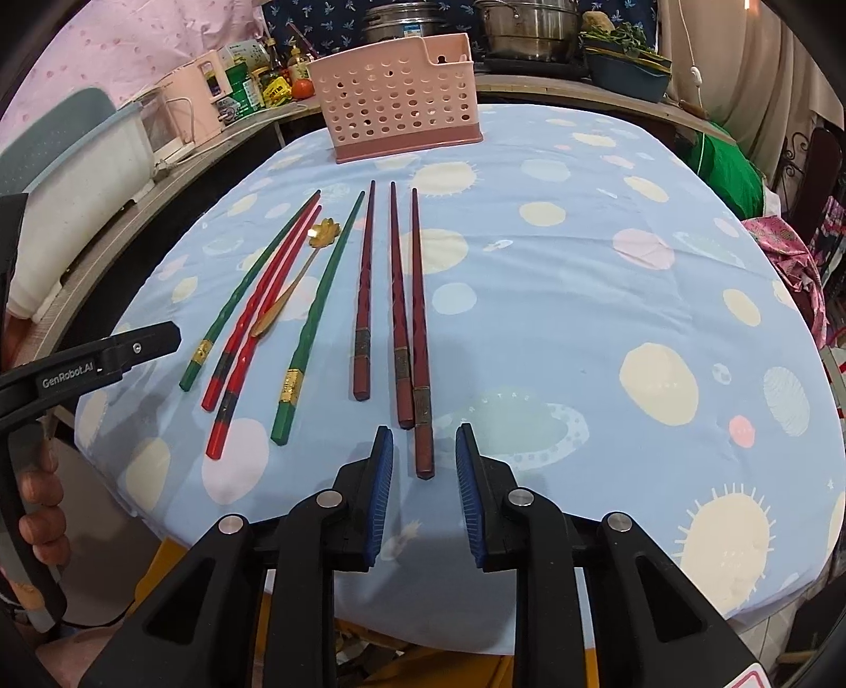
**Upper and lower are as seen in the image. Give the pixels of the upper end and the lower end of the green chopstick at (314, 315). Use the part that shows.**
(363, 191) and (277, 444)

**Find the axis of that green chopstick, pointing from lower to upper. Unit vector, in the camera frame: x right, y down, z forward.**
[0.05, -0.80, 0.60]

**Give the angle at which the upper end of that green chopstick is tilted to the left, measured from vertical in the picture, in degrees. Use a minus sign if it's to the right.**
-19

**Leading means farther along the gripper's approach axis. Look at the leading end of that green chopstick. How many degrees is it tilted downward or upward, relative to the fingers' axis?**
40° upward

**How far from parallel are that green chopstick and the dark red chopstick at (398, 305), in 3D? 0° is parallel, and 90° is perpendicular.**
8°

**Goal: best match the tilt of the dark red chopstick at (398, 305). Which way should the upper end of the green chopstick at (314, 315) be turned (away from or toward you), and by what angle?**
turn it 4° away from me

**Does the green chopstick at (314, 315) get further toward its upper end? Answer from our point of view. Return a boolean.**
true

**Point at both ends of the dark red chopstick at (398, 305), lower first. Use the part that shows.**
(407, 429) and (392, 182)

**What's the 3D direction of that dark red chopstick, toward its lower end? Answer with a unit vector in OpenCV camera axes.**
[0.09, 0.78, -0.62]

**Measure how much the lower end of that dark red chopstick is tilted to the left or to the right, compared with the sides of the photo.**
3° to the right

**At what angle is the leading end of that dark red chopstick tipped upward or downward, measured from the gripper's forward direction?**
39° upward

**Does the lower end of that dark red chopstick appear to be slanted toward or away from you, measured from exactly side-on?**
toward me

